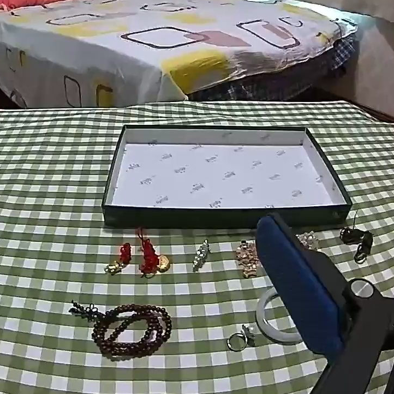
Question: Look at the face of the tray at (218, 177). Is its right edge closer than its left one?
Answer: no

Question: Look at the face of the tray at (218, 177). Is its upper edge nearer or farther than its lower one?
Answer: farther

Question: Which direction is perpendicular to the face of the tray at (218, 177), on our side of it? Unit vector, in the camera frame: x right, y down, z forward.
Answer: x=0.07, y=-0.76, z=-0.65

